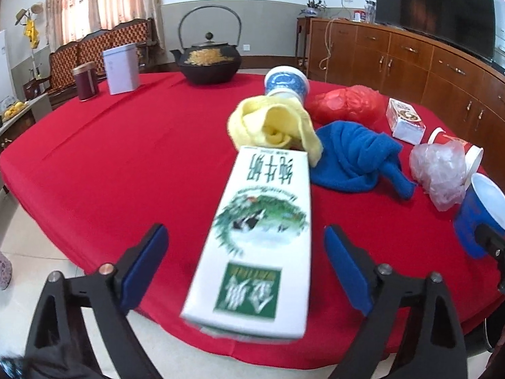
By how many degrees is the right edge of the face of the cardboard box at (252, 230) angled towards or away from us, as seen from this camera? 0 degrees.
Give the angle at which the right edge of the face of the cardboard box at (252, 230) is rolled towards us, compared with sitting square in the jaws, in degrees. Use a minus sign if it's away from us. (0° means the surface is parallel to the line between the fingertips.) 2
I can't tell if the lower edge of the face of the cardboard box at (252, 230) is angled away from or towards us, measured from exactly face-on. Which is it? Towards.
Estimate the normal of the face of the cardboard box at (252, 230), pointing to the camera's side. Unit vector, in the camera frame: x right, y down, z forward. x=0.00, y=-0.71, z=-0.70
